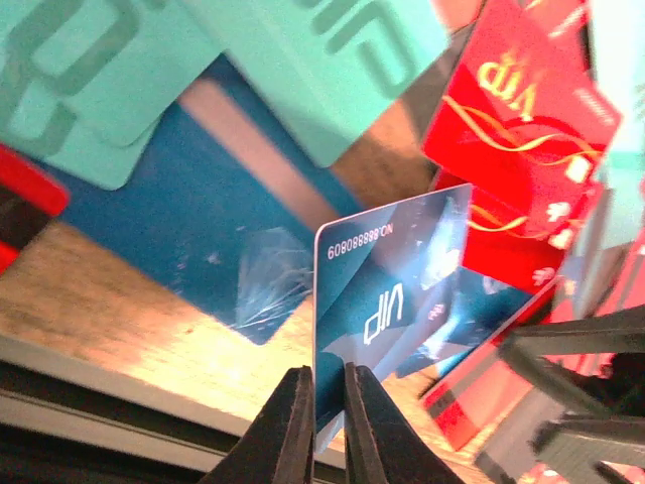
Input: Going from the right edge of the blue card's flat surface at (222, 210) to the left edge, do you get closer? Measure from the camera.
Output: yes
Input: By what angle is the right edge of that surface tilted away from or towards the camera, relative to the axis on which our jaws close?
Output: away from the camera by 26 degrees
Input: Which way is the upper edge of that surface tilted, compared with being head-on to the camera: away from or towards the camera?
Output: towards the camera
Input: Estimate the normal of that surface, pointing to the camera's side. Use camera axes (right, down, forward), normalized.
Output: x=0.42, y=0.32, z=-0.85
